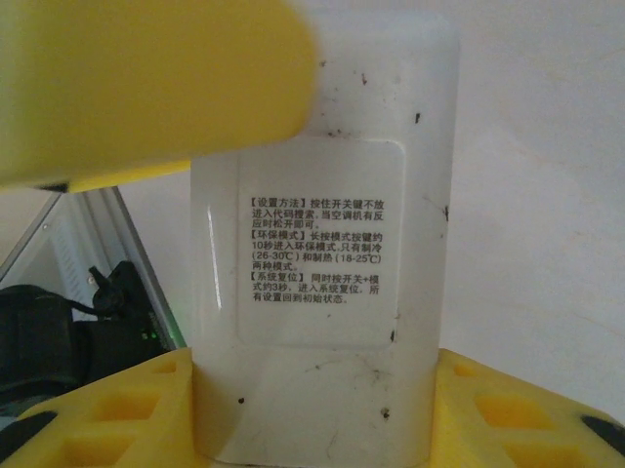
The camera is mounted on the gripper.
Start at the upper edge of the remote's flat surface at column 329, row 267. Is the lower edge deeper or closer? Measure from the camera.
deeper
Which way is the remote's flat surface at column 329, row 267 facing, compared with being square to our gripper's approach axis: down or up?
up
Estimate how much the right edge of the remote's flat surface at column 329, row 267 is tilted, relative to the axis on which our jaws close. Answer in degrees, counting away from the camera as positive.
-2
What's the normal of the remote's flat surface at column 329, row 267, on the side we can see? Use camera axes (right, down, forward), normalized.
(-0.03, 0.09, -1.00)
